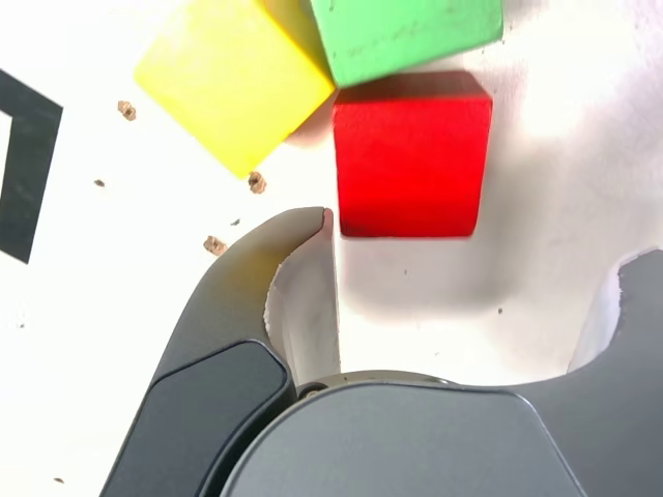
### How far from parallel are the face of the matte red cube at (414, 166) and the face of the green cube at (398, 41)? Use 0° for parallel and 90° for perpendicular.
2 degrees.

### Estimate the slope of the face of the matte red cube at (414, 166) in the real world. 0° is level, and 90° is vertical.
3 degrees.

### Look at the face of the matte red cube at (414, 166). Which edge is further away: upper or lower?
The lower edge.

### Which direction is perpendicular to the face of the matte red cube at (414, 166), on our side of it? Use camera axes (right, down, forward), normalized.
x=-0.15, y=0.50, z=-0.85

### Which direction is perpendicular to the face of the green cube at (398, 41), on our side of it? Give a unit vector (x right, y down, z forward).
x=-0.16, y=0.54, z=-0.83

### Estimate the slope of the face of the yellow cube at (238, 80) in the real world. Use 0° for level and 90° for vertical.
1 degree.

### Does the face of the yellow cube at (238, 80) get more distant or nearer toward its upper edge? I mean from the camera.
Nearer.

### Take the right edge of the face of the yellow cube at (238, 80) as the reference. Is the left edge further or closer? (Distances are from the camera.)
Further.

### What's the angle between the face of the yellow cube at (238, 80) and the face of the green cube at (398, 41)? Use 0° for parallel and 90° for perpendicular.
2 degrees.

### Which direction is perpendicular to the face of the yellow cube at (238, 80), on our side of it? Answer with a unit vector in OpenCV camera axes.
x=-0.12, y=0.54, z=-0.83

